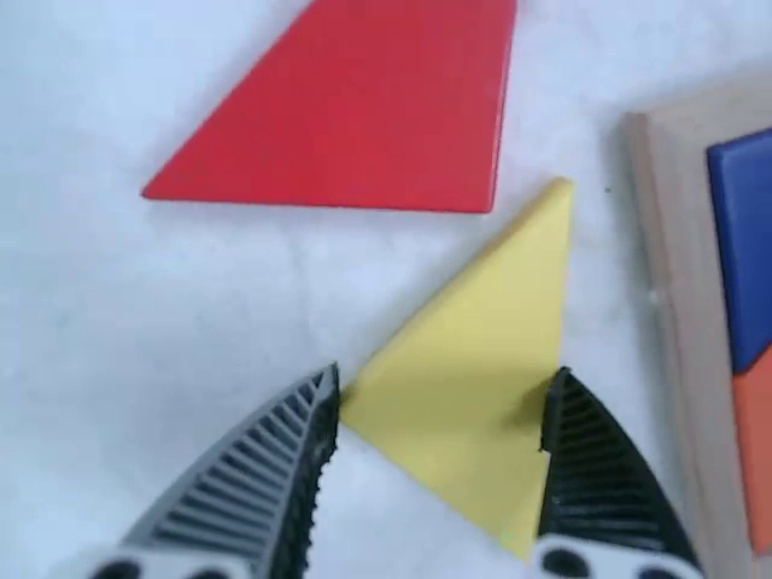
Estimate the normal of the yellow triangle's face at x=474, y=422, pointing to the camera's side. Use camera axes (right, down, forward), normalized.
x=0.00, y=0.33, z=-0.94

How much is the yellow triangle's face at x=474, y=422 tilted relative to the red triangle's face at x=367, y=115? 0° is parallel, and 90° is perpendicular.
5°

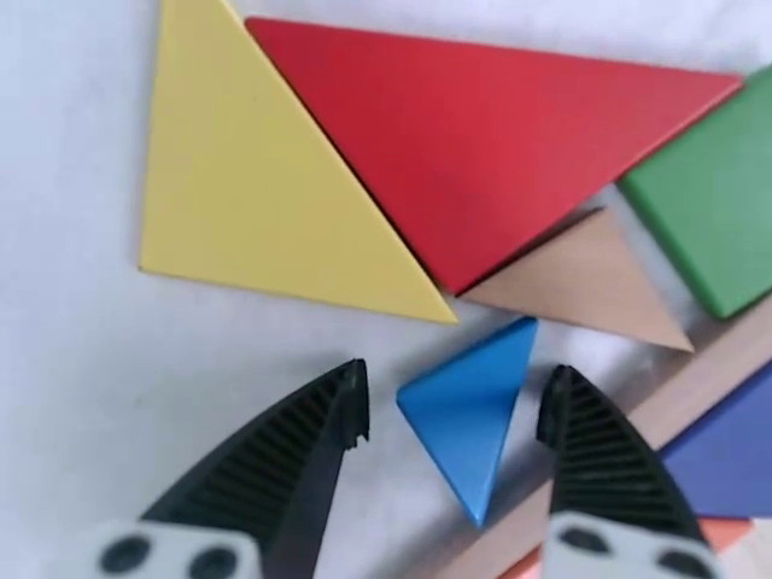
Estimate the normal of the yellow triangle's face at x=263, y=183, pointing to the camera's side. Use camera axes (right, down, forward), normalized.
x=-0.09, y=0.22, z=-0.97

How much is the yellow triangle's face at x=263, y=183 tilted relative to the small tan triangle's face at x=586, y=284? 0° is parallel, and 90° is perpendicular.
1°

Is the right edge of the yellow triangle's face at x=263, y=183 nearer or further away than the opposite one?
nearer

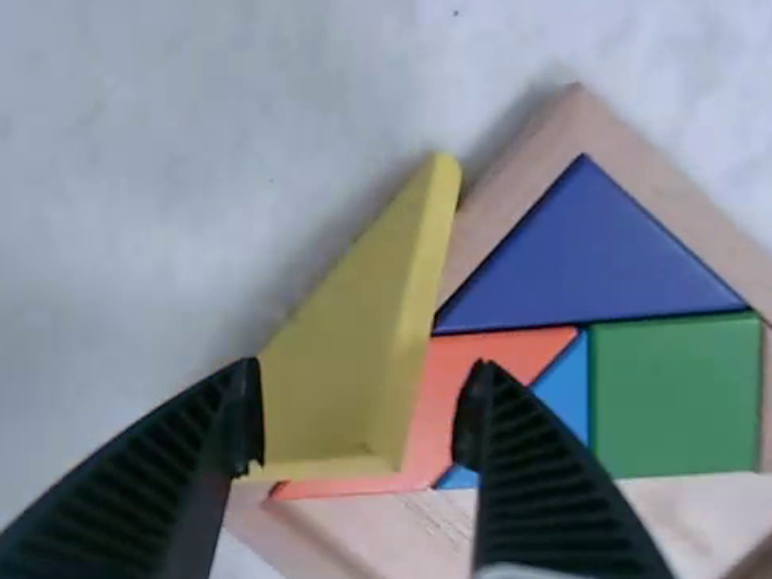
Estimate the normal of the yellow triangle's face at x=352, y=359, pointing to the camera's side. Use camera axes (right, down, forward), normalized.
x=-0.67, y=-0.54, z=-0.52

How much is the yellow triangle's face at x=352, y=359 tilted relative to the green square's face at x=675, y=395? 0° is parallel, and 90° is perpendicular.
74°

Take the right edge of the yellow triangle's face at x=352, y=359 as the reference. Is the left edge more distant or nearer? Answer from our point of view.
more distant

